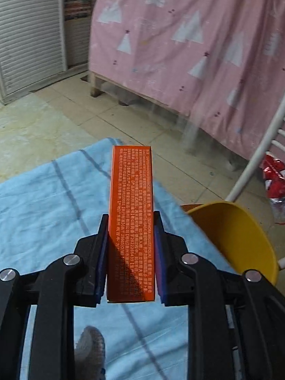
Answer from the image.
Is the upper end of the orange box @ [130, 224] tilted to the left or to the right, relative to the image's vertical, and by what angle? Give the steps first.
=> Ends: upper [131, 145]; lower [130, 302]
Result: 0 degrees
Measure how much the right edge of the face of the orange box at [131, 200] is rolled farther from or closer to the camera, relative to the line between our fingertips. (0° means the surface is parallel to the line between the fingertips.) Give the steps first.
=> Normal (right, down, forward): x=0.05, y=-0.42, z=-0.91
Line between the fingertips: x=1.00, y=0.00, z=0.07
Result: 1 degree closer
